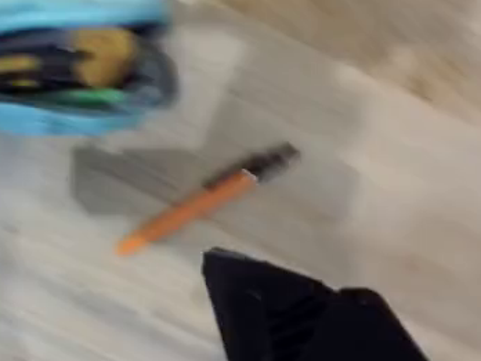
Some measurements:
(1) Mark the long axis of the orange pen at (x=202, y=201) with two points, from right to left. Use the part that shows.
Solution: (x=295, y=147) and (x=117, y=251)
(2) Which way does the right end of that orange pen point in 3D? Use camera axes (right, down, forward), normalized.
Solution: (0.86, -0.52, -0.04)
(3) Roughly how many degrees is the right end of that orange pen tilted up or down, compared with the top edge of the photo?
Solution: Up by 30°.
